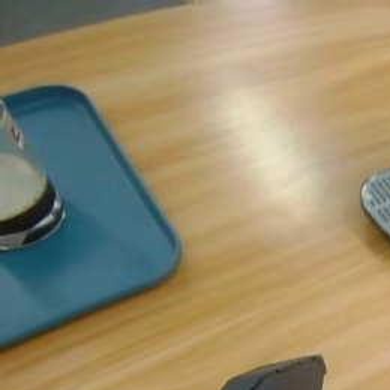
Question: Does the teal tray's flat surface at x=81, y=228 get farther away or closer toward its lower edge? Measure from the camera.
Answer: closer

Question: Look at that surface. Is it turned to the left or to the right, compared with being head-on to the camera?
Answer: left

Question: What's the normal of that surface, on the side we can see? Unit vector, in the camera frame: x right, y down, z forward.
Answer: [-0.23, -0.69, -0.69]

